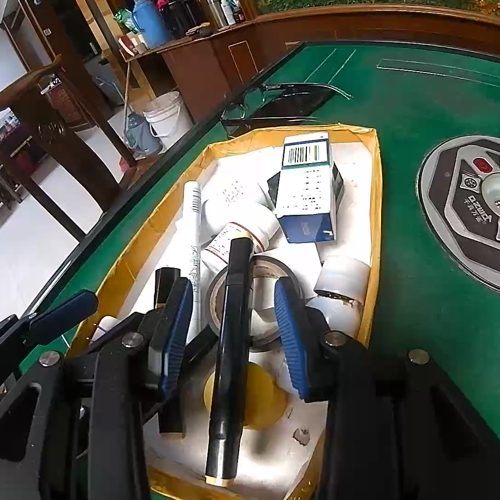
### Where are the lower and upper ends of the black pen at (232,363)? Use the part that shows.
(221,486) and (241,237)

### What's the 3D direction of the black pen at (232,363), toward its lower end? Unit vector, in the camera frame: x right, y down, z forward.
x=-0.04, y=0.85, z=-0.53

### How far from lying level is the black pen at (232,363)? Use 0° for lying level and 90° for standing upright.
3 degrees

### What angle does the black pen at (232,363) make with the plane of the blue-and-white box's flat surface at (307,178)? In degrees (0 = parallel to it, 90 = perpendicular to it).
3 degrees

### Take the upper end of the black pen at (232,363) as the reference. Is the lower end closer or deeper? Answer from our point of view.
closer

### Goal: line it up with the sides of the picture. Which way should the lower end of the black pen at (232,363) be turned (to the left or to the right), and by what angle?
turn it right by 5 degrees

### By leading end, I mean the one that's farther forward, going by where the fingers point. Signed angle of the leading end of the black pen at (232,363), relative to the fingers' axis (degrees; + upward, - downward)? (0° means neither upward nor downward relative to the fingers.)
35

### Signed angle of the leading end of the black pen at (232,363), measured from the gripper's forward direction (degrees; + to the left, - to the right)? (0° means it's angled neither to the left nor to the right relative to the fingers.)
-5

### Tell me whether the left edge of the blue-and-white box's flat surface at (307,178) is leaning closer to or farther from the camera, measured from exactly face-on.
farther

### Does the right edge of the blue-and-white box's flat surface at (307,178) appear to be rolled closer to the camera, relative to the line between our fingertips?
yep

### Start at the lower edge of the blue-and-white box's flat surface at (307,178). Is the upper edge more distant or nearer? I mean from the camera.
more distant

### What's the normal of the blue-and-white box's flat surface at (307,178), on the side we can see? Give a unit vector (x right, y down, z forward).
x=-0.33, y=-0.47, z=-0.82

